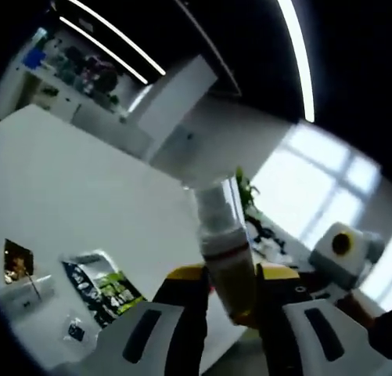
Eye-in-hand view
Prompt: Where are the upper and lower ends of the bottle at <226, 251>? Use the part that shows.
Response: <211, 180> and <243, 320>

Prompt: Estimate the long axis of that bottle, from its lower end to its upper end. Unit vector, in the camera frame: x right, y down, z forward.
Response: x=-0.22, y=-0.97, z=-0.07

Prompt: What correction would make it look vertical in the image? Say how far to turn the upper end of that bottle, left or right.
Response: Turn it right by 13 deg.

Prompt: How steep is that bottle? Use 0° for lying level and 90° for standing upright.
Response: 42 deg.

